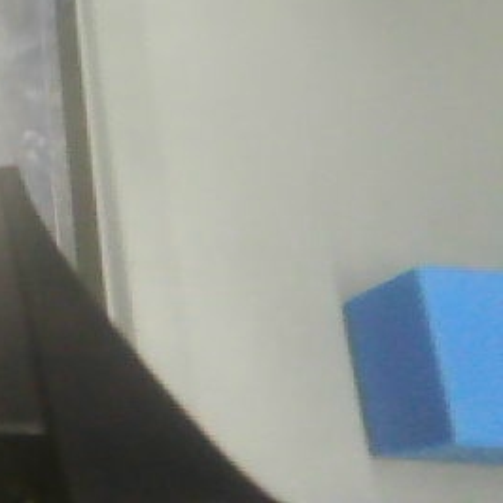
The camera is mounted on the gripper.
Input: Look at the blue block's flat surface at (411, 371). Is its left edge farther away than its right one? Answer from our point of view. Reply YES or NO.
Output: YES
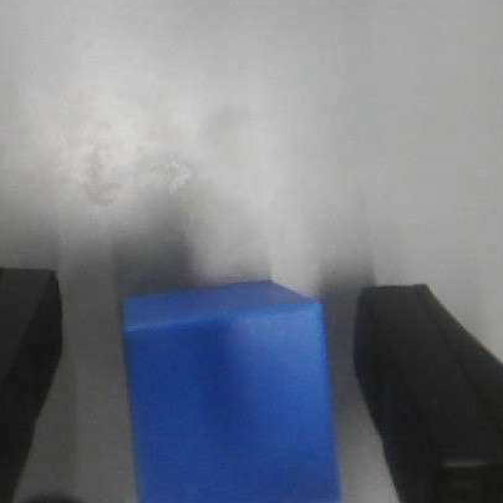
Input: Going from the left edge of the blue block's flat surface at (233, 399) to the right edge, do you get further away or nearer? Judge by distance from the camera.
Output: Further away.
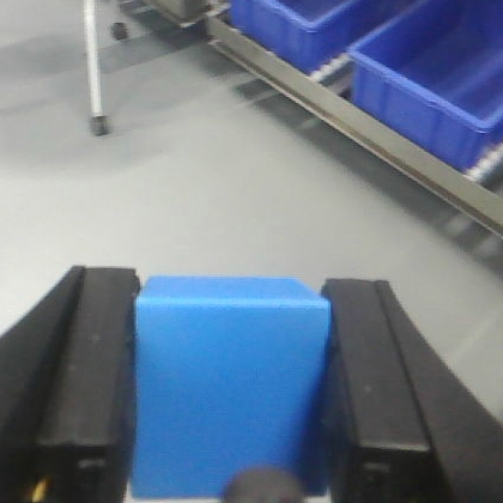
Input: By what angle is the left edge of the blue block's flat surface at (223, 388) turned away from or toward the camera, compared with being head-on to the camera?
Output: 0 deg.
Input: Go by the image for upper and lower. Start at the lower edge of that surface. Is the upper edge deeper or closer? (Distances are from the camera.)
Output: Closer.
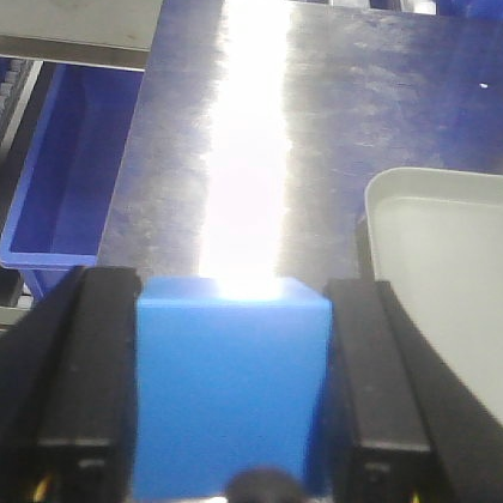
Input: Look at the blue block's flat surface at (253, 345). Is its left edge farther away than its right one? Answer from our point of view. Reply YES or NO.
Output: NO
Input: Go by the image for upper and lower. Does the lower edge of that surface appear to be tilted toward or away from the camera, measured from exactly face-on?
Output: Away from the camera.
